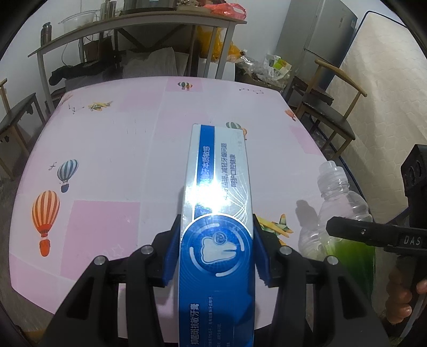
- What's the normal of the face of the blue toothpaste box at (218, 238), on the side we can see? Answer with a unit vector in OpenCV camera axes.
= x=0.14, y=-0.51, z=-0.85
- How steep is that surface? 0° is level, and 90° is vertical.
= 9°.
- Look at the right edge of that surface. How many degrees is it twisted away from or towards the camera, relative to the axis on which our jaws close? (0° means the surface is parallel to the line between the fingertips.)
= 7° away.
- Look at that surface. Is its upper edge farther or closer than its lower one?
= Farther.
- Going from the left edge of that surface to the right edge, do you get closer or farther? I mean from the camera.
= Farther.
